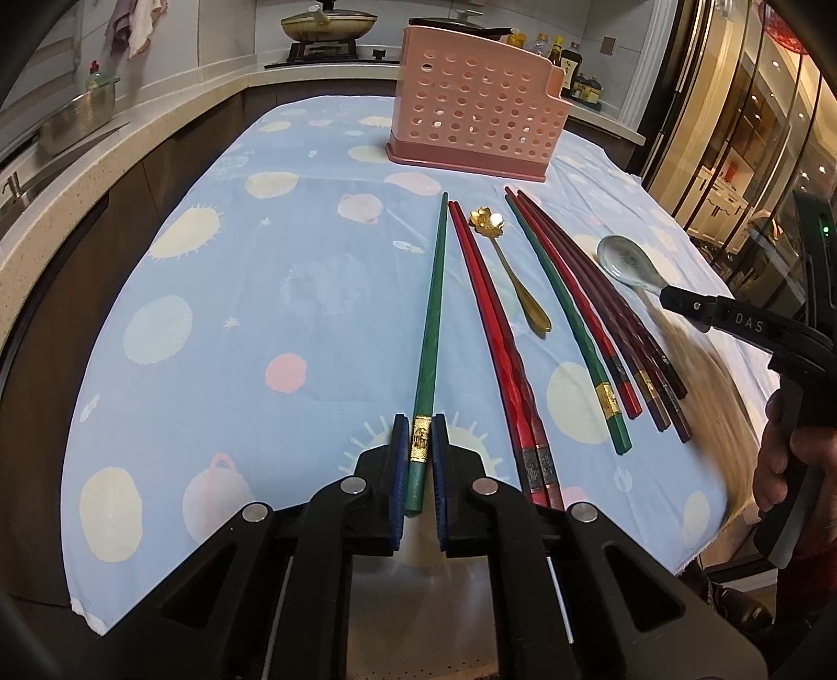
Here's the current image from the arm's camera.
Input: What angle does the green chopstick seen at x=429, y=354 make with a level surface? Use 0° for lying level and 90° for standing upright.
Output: 1°
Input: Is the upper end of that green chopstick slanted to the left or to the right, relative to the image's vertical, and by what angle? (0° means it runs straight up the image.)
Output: Right by 6°
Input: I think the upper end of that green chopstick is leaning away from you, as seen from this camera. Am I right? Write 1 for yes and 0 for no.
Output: 1
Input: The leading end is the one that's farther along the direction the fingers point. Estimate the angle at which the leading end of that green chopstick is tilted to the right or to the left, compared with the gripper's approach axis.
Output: Right by 7°
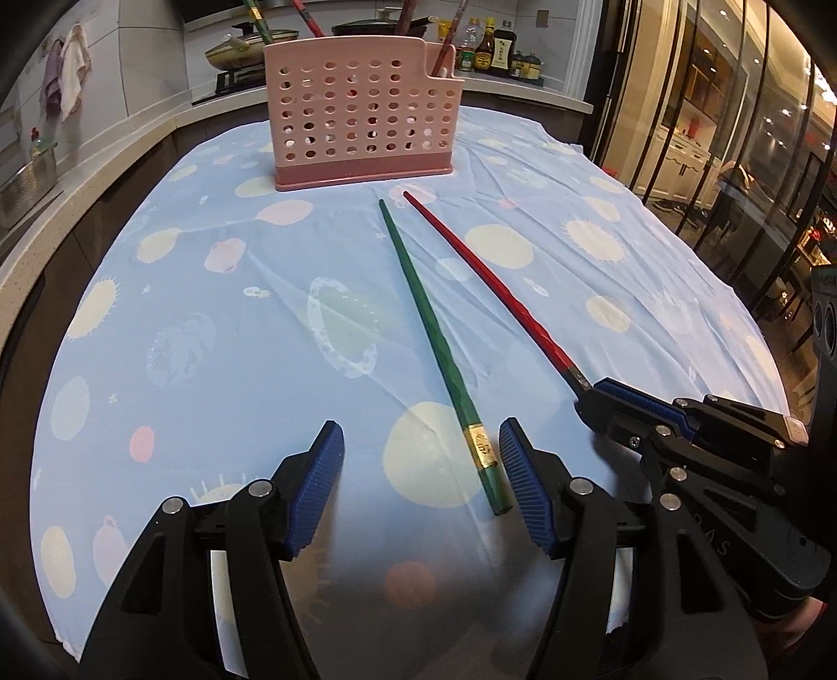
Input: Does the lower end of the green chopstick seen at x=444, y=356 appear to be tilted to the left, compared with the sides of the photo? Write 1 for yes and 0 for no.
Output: 0
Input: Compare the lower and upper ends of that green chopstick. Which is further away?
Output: Upper
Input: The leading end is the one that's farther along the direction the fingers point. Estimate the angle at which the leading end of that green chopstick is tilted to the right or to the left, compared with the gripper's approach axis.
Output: Left by 19°
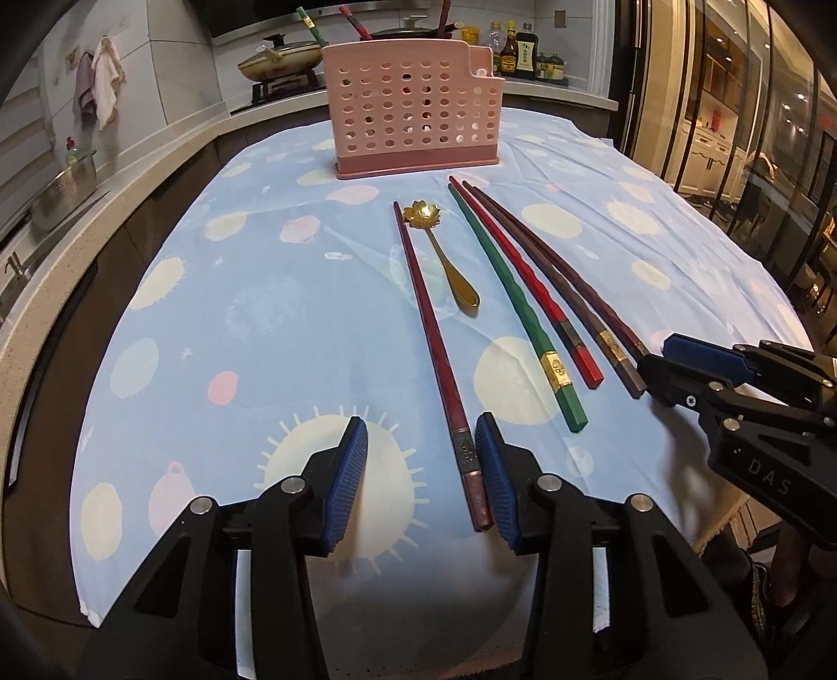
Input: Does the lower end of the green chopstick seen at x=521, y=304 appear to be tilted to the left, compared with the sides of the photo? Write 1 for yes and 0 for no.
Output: 0
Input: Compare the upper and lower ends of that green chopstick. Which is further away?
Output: Upper
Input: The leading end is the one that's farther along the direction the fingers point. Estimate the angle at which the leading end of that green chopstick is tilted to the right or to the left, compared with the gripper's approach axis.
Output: Left by 11°
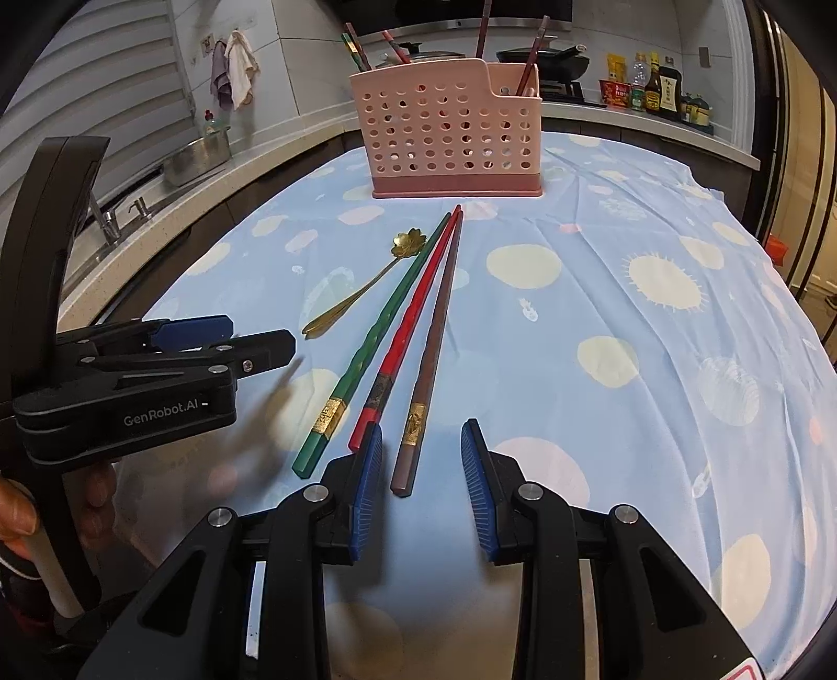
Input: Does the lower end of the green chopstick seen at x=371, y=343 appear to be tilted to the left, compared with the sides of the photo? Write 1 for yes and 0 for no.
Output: 1
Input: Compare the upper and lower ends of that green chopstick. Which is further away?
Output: Upper
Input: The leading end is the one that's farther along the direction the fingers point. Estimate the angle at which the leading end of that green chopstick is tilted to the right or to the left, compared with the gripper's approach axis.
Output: Right by 22°
